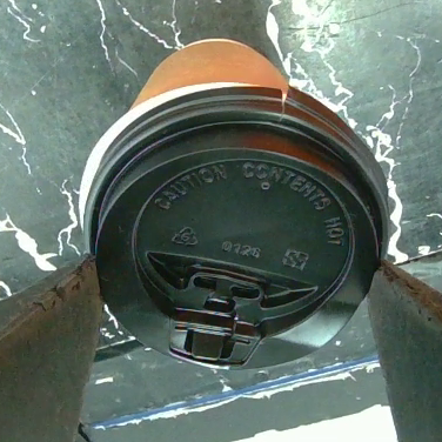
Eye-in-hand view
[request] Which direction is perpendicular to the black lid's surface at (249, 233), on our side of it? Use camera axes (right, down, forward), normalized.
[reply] [-0.05, 0.61, -0.79]
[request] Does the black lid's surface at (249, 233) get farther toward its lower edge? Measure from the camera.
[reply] Yes.
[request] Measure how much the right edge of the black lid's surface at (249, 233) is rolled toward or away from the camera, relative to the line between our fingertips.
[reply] 1 deg toward the camera.
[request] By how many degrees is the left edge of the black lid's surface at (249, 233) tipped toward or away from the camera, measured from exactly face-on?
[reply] 0 deg.
